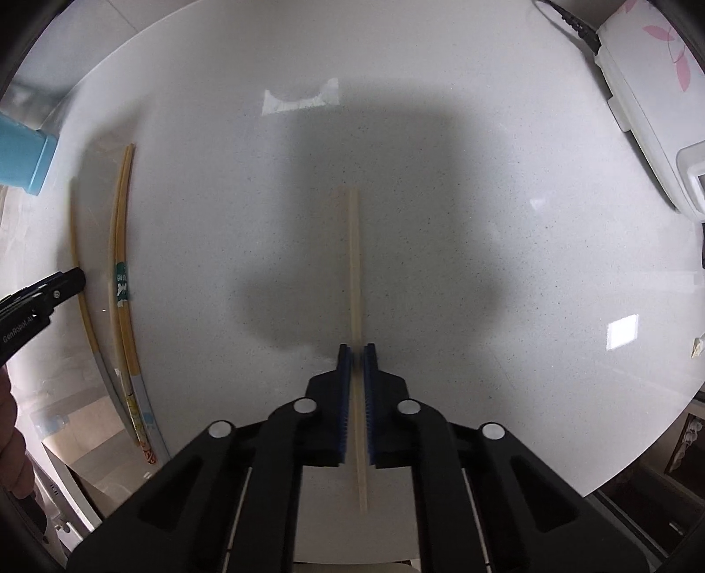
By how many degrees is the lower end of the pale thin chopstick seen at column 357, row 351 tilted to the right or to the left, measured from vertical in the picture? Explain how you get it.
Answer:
Ends: lower column 362, row 513; upper column 352, row 187
Result: right by 2 deg
